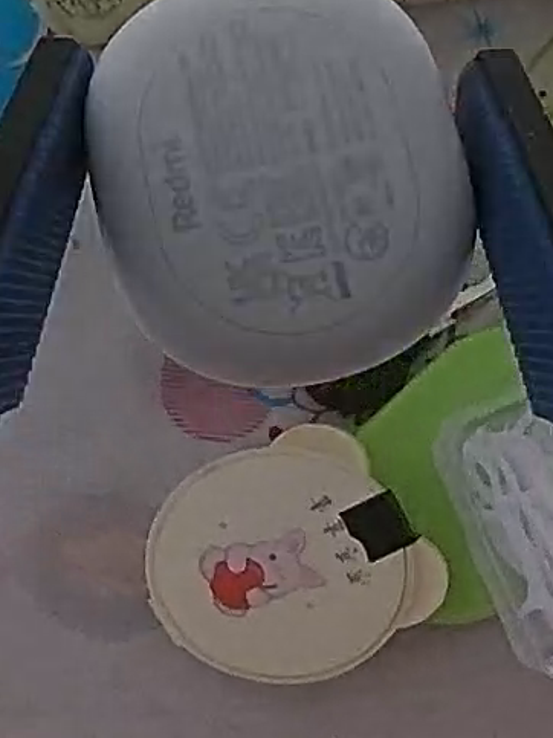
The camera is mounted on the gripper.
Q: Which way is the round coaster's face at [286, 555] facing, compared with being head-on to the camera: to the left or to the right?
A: to the left
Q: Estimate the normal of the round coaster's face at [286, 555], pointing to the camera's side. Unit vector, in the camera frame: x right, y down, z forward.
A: (-0.18, -0.05, -0.98)
